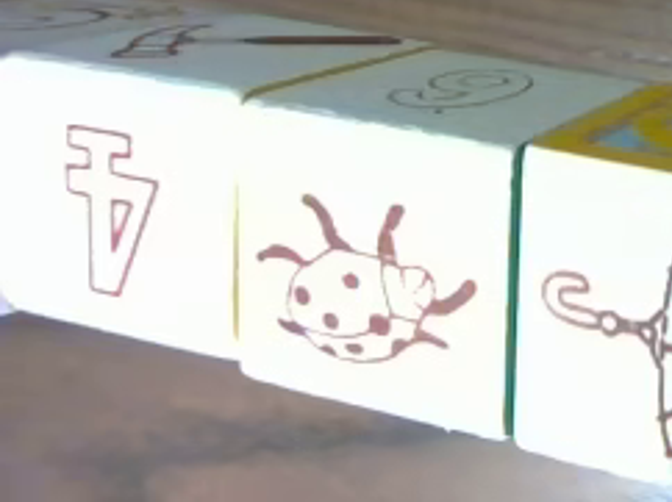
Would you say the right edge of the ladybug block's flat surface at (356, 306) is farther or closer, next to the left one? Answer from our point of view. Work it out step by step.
Normal (right, down, forward): x=-0.68, y=0.31, z=-0.66
Result: closer
